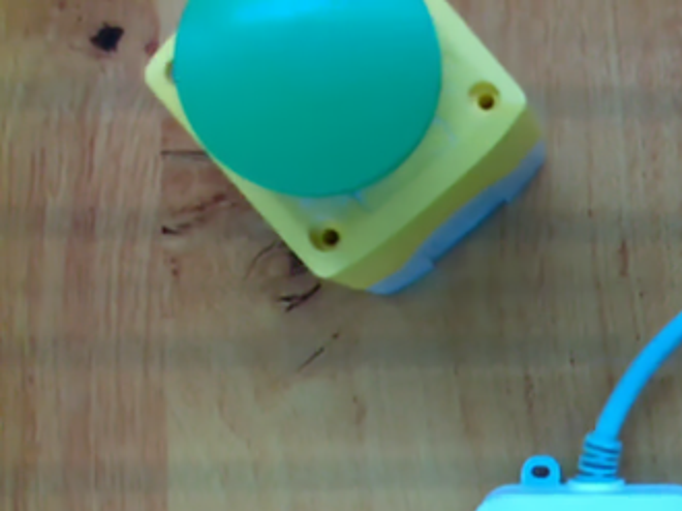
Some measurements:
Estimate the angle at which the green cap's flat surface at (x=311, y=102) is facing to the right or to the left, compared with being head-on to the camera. Left by 17 degrees
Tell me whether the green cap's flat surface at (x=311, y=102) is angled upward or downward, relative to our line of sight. Up
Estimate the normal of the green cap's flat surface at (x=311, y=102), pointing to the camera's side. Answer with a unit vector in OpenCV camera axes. x=-0.26, y=-0.07, z=-0.96
